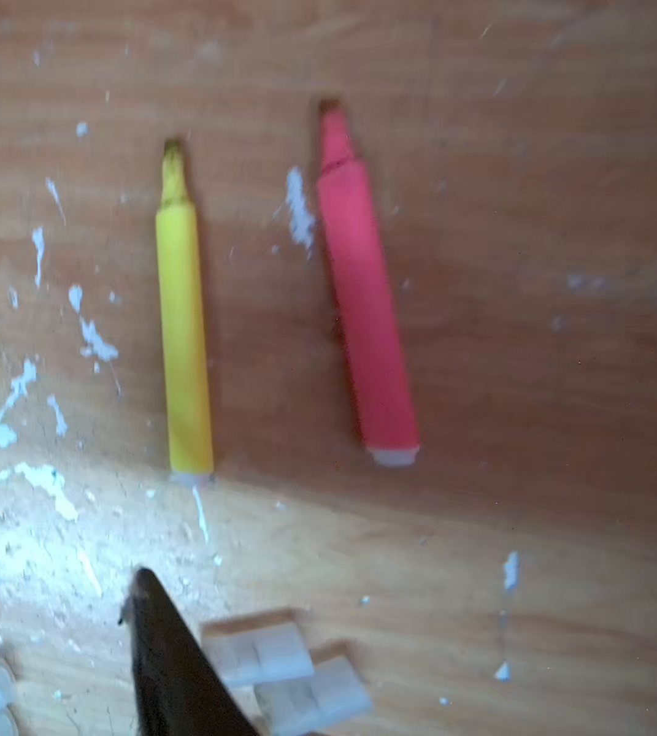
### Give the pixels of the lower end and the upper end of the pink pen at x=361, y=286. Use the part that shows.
x=395, y=466 and x=327, y=105

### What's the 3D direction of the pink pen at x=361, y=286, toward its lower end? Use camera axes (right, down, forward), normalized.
[0.16, 0.99, 0.07]

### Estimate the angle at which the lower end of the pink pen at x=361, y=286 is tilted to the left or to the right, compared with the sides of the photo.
Right by 11 degrees.

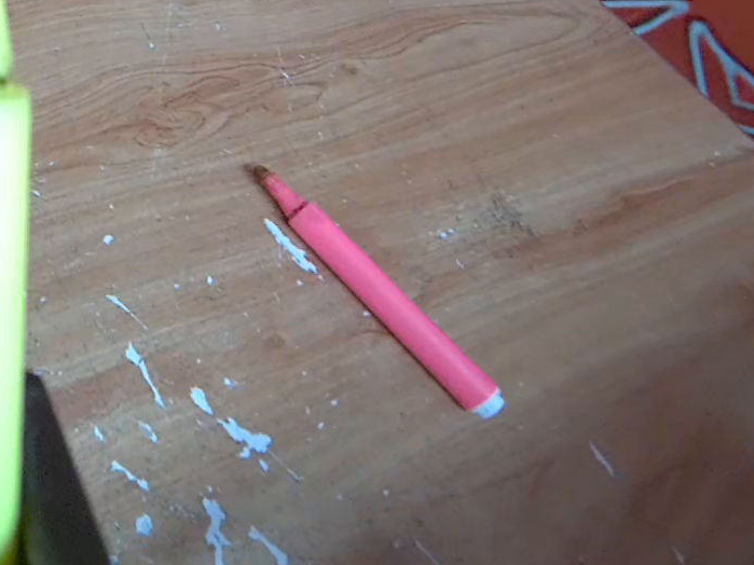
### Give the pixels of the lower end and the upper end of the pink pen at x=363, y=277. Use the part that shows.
x=497, y=413 and x=253, y=166

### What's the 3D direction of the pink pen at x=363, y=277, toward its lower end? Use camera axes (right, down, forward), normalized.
[0.69, 0.72, 0.11]

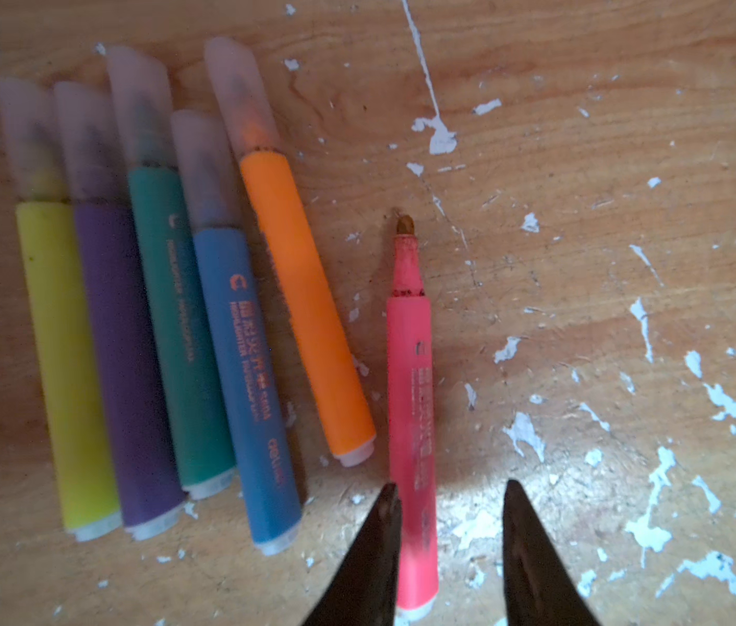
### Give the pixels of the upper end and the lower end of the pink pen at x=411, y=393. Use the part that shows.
x=404, y=215 and x=421, y=619

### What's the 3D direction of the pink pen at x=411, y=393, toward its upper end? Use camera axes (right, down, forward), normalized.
[-0.04, -1.00, 0.08]

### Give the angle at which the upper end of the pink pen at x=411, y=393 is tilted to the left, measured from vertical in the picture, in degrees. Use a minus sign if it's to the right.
2

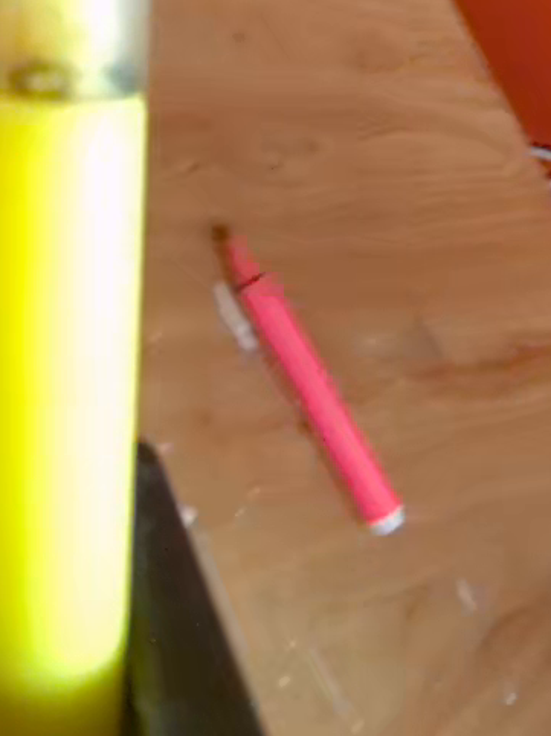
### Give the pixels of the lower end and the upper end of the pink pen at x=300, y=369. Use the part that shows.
x=393, y=530 and x=219, y=227

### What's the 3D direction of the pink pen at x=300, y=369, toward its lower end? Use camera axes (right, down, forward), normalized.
[0.51, 0.85, 0.12]

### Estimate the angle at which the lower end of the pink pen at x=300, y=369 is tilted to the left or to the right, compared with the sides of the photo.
Right by 30 degrees.

